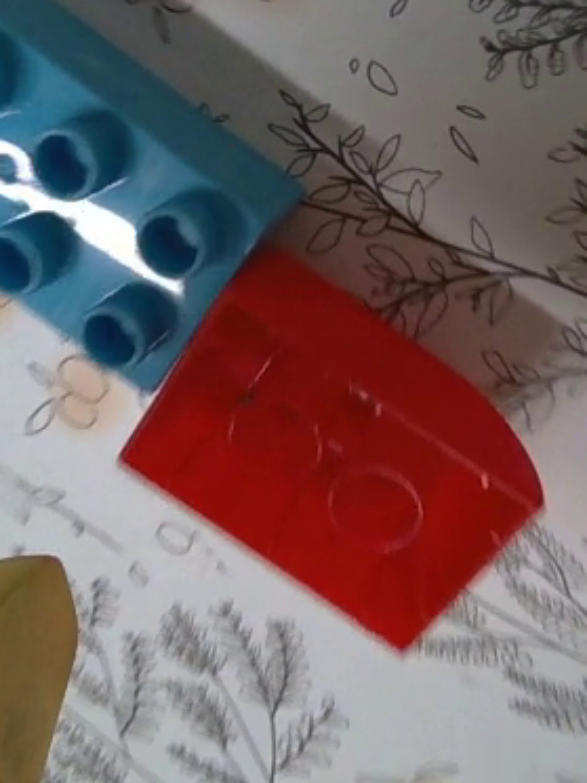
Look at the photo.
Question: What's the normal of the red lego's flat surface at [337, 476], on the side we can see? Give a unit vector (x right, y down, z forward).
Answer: [-0.32, 0.41, -0.85]

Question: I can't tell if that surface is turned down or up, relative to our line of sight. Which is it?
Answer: down

